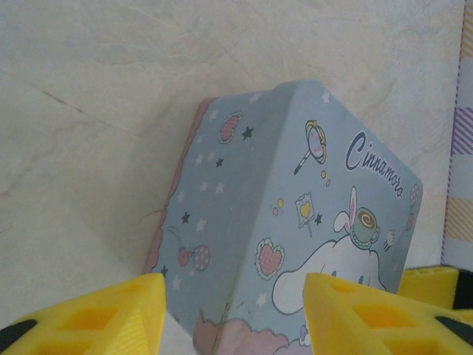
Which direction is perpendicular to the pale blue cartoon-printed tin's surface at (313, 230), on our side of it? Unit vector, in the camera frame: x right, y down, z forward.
(0.64, 0.11, -0.76)
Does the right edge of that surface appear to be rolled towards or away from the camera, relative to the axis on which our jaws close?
Away from the camera
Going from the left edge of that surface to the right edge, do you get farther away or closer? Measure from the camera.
Farther away
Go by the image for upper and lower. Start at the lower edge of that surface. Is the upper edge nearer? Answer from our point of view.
Yes
